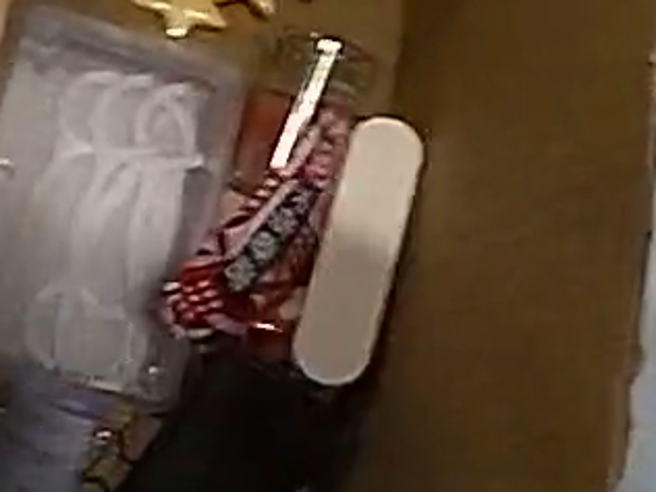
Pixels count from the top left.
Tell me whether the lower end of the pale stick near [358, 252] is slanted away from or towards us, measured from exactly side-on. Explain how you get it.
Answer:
Ends: lower [322, 385]; upper [391, 119]
Axis, upper to lower (right, down, forward): (-0.24, 0.93, -0.29)
Result: Towards us
